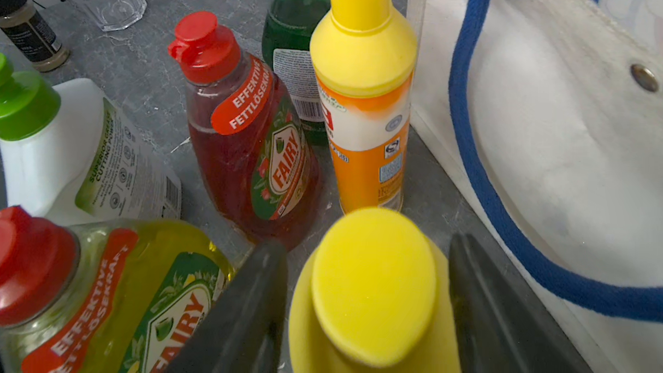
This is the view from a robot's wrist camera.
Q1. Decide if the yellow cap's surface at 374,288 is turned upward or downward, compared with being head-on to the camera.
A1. Upward

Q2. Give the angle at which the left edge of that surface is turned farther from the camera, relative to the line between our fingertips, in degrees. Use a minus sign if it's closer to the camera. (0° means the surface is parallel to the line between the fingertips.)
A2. 3

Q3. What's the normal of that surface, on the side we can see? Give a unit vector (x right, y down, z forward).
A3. [-0.11, -0.47, -0.88]

